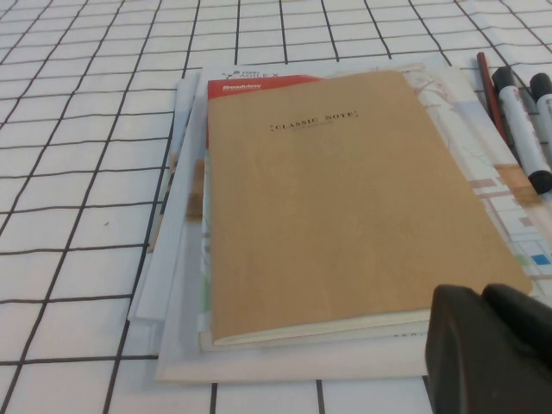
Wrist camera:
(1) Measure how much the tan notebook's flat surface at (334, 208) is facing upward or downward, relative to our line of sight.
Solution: 49 degrees upward
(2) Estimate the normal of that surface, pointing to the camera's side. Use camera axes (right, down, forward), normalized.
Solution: (-0.08, -0.75, -0.65)
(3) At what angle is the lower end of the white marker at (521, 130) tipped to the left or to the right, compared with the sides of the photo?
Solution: 21 degrees to the right
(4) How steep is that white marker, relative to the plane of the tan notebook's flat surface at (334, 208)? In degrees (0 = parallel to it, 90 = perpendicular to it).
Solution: 0 degrees
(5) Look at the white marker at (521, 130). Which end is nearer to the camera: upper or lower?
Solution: the lower end
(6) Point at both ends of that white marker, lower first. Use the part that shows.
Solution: (546, 192) and (497, 69)
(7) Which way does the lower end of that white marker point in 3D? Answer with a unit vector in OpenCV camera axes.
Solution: (-0.13, 0.66, -0.74)
